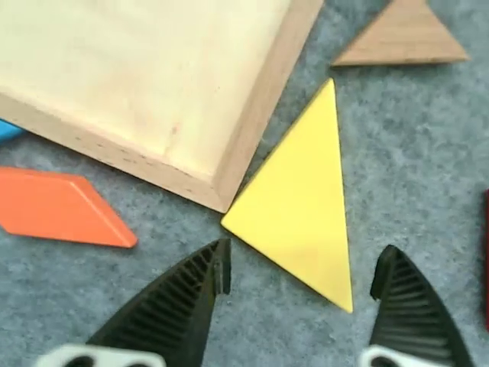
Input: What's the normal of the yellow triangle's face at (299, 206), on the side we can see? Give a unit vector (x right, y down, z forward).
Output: (-0.03, 0.25, -0.97)
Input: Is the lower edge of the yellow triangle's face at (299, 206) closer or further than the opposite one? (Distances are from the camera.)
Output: Further.
